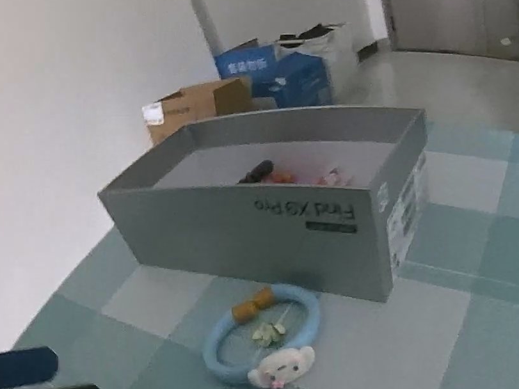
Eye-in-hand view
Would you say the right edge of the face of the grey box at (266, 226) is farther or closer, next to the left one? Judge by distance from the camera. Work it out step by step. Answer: Normal (right, down, forward): [-0.49, 0.54, -0.68]
Result: Closer.
